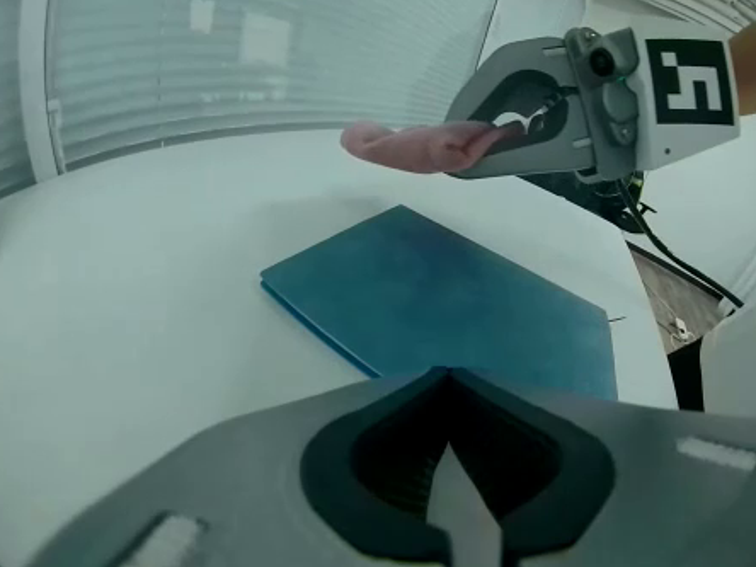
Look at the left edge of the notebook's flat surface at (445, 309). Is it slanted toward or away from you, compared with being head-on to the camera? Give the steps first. Normal (right, down, forward): (0.14, -0.72, -0.68)
Result: toward
